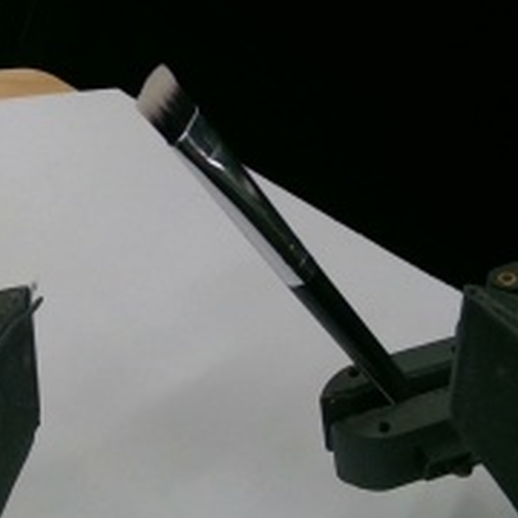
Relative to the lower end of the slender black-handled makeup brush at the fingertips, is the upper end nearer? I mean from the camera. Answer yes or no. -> yes
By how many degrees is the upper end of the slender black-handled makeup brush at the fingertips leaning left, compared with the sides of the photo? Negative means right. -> 39
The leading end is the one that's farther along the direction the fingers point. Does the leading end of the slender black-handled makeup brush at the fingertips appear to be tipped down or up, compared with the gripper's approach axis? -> down
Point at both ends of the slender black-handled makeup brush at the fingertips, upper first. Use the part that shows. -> (142, 79) and (404, 397)
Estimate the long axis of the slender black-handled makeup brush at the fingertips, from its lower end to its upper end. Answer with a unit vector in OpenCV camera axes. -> [-0.52, -0.60, -0.60]
